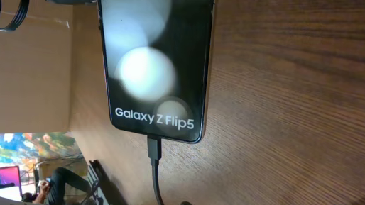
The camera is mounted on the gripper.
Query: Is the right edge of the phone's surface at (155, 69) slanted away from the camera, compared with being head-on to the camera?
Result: no
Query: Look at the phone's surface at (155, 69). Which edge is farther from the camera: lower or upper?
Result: lower
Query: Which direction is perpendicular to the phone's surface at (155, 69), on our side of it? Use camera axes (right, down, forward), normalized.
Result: [-0.28, 0.32, -0.91]
